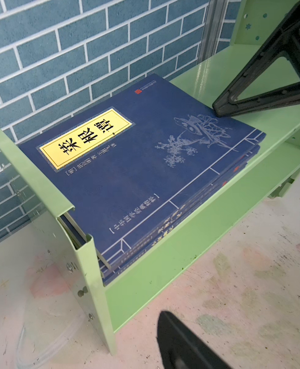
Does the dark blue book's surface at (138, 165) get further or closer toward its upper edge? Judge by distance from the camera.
Further

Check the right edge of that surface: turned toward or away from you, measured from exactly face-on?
Away

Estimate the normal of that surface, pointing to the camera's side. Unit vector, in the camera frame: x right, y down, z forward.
x=0.24, y=-0.59, z=-0.77

